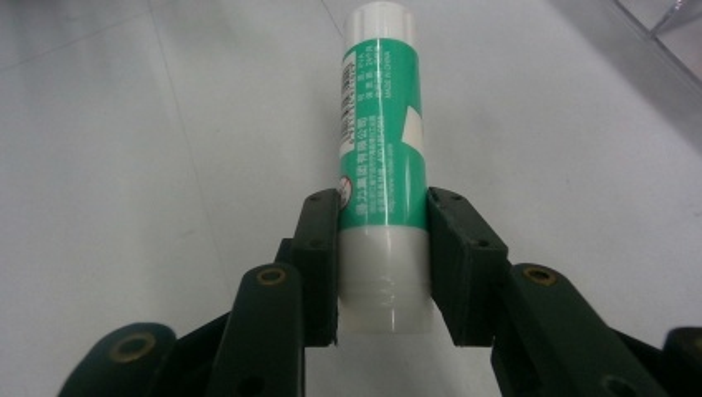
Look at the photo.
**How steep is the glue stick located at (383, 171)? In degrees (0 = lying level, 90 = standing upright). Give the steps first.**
Ends: lower (389, 331); upper (376, 2)
Axis, upper to lower (right, down, forward): [0.01, 0.96, -0.29]
Up: [-0.11, -0.33, -0.94]
Result: 3°.

